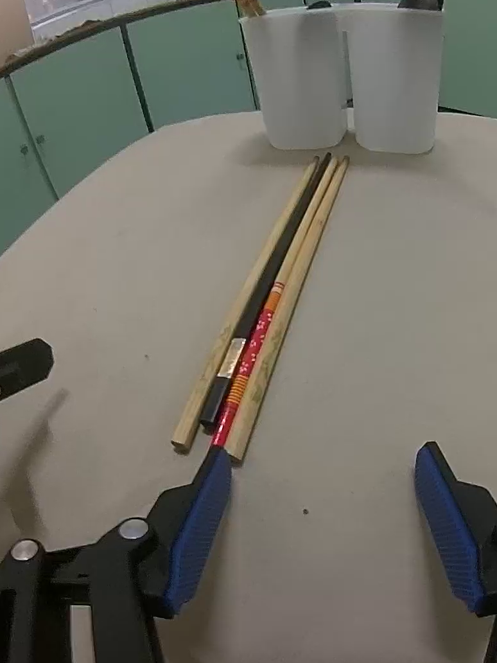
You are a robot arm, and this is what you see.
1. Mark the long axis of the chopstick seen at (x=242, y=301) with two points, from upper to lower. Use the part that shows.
(x=318, y=157) and (x=175, y=450)
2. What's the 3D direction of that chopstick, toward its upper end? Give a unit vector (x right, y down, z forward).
[0.32, -0.74, 0.59]
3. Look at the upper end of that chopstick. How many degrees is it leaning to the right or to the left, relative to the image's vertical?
26 degrees right
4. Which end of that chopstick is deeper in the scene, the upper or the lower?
upper
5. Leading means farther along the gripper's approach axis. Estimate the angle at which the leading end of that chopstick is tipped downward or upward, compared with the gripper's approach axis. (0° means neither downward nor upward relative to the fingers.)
36 degrees up
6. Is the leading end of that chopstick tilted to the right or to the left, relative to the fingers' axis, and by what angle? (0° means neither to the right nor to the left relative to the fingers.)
15 degrees right
